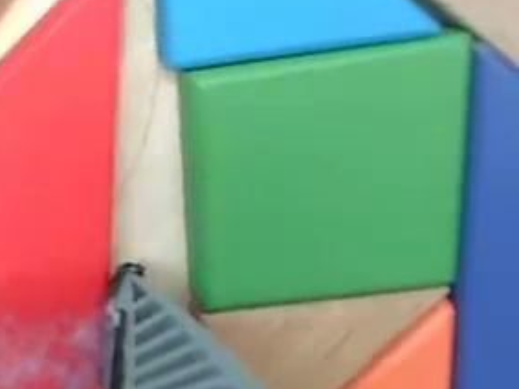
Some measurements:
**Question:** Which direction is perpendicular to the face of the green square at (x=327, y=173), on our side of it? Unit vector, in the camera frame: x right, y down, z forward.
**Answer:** x=0.24, y=0.38, z=-0.89

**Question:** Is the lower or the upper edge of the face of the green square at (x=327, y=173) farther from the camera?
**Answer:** The lower edge

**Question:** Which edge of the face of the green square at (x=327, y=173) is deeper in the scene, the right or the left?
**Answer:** The right edge

